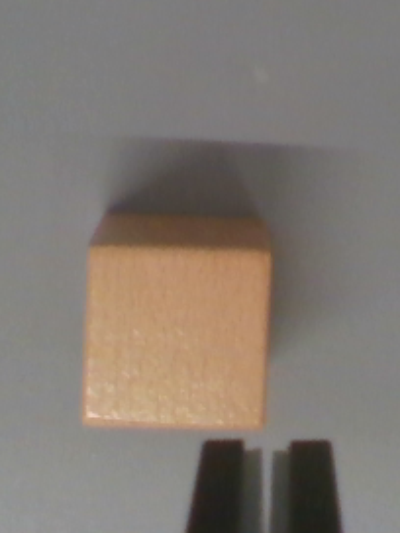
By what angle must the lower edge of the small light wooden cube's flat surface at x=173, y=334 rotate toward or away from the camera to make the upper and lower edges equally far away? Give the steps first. Normal (right, down, forward): (-0.03, 0.22, -0.98)
Result: Turn it toward the camera by 16°.
